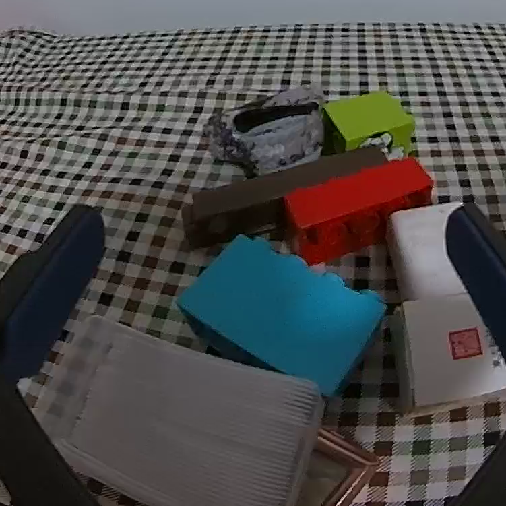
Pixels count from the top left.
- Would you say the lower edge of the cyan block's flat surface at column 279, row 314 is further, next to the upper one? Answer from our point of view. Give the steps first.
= Normal (right, down, forward): x=-0.11, y=-0.54, z=-0.83
Result: No.
